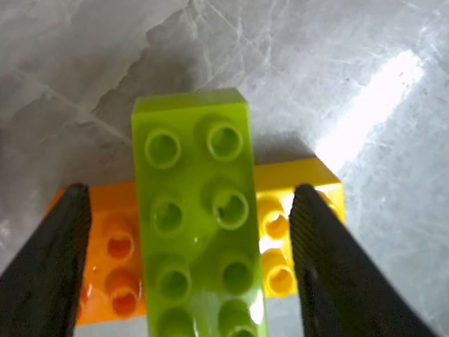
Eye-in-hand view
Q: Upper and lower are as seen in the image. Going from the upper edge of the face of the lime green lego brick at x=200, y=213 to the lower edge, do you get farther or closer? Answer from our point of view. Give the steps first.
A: Normal (right, down, forward): [0.13, 0.38, -0.92]
Result: Farther.
